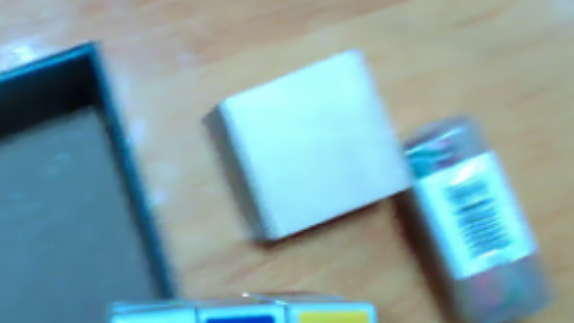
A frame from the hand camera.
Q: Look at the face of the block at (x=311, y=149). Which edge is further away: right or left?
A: right
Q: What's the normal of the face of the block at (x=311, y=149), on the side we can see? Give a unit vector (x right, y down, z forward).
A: [0.21, -0.09, -0.97]
